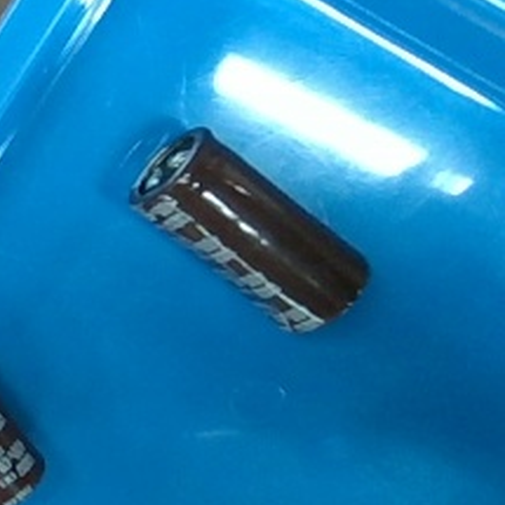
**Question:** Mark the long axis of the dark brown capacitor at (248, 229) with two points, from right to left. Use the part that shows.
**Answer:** (342, 312) and (159, 152)

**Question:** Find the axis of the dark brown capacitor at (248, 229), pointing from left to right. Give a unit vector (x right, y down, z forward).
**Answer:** (0.66, 0.65, 0.38)

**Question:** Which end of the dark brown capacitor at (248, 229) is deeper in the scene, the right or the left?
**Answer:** the right end

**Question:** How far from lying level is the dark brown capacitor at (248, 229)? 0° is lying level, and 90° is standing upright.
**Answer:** 0 deg

